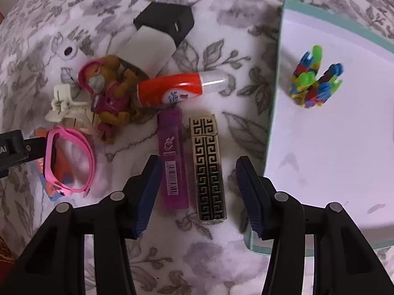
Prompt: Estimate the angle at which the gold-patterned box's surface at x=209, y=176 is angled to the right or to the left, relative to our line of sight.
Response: left by 2°

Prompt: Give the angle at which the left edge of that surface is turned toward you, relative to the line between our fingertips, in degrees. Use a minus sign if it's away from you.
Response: -5

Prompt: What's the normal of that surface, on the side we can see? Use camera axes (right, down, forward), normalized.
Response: [-0.09, -0.15, -0.98]

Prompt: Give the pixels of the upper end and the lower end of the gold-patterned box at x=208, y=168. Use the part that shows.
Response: x=204, y=115 and x=212, y=221

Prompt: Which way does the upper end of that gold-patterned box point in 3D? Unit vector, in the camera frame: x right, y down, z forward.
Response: [-0.07, -0.98, 0.17]

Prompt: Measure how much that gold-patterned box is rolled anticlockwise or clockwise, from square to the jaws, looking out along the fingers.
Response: anticlockwise by 5°

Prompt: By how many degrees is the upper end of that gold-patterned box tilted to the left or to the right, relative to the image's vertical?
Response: left by 5°

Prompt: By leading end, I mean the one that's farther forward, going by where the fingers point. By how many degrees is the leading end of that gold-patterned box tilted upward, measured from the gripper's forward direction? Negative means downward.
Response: 54

